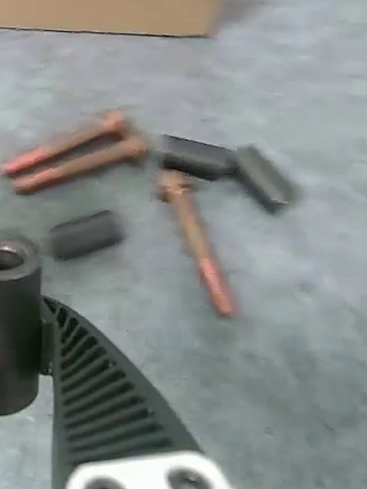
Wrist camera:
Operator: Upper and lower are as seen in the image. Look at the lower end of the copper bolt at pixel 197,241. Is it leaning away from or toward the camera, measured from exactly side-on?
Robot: Toward the camera
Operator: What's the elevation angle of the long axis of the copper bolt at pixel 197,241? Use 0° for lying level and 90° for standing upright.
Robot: 4°
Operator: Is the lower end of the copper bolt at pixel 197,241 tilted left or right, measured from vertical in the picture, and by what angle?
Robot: 23° right
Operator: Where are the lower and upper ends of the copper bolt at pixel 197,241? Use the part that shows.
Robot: 230,317 and 167,170
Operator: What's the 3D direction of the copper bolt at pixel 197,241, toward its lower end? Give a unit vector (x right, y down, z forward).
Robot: [0.35, 0.90, -0.28]
